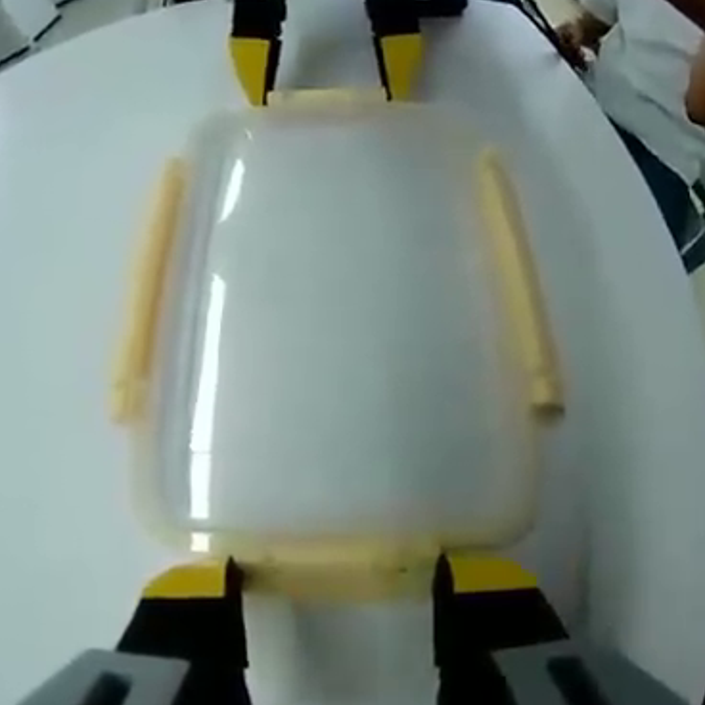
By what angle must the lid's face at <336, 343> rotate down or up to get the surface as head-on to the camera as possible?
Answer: turn it 21° down
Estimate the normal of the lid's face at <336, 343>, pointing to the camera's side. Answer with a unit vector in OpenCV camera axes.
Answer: [0.03, -0.34, -0.94]
